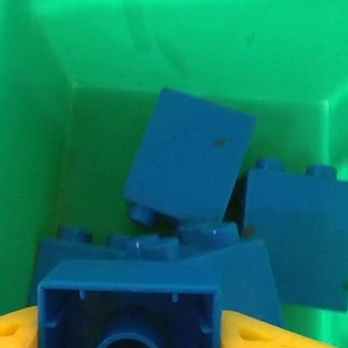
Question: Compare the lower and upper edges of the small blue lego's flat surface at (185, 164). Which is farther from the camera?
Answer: Upper

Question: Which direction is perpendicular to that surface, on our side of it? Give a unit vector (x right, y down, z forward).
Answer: [0.01, -0.19, -0.98]

